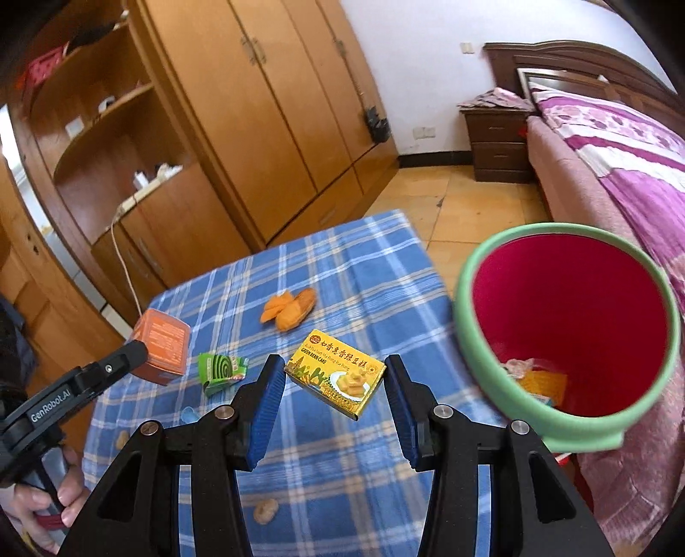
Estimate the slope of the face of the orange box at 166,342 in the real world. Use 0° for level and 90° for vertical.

71 degrees

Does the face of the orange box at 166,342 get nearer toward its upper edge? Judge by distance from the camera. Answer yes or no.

no

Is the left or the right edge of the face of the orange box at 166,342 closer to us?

left

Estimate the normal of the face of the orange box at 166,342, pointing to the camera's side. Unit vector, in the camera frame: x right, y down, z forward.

(0.79, -0.46, -0.40)

